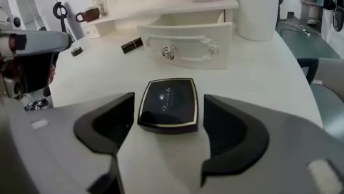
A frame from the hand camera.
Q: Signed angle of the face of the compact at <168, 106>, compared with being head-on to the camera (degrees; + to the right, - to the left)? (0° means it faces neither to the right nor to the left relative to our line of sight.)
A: -12
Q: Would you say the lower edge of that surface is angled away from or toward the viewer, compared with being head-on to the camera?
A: Toward
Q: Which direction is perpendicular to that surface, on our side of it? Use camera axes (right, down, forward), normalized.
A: x=-0.17, y=-0.54, z=-0.83
